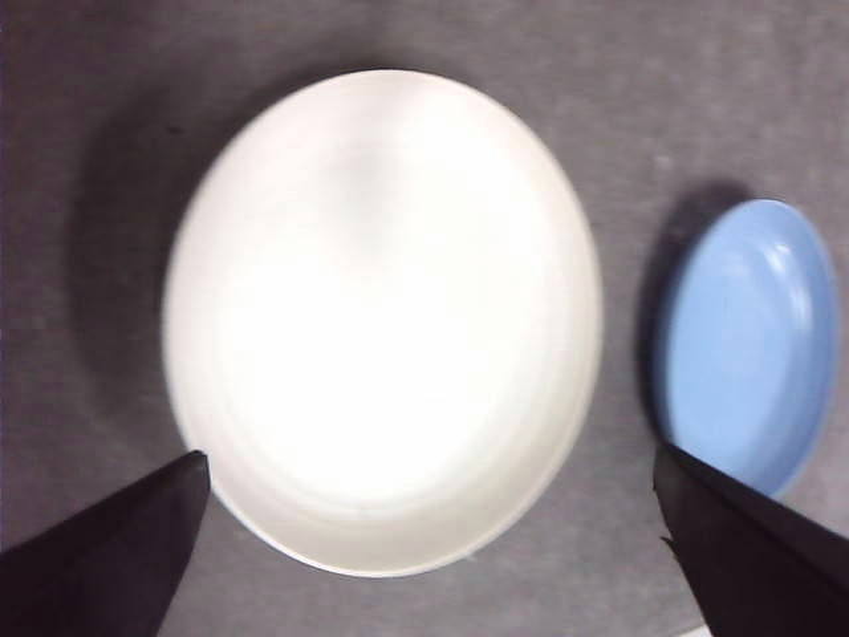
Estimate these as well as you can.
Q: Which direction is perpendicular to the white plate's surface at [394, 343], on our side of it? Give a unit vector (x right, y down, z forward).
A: x=0.54, y=0.07, z=-0.84
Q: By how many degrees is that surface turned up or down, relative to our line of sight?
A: 7 degrees down
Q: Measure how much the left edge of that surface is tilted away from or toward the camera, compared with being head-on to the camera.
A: 30 degrees toward
